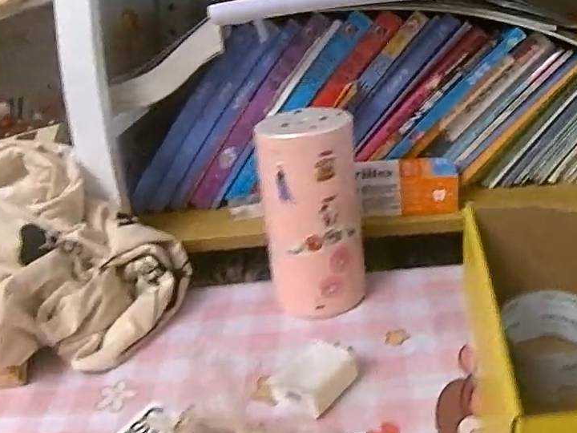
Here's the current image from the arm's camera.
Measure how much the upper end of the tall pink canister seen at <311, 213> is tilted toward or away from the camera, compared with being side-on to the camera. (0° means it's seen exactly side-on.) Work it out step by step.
Ends: upper <303, 108>; lower <324, 319>
Axis, lower to upper (right, down, forward): (-0.13, -0.92, -0.37)
Result: 22 deg toward
